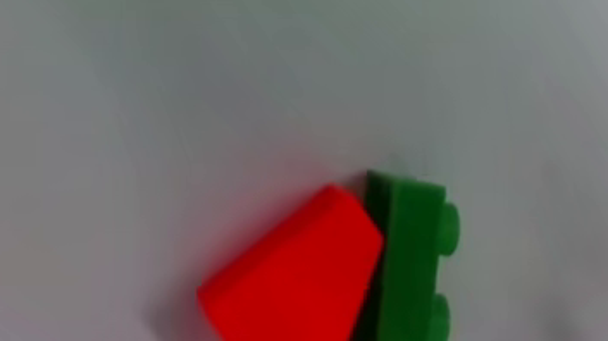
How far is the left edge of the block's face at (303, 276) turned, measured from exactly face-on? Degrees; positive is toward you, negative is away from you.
7
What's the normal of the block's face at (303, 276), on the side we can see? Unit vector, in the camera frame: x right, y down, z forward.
[0.12, 0.07, -0.99]
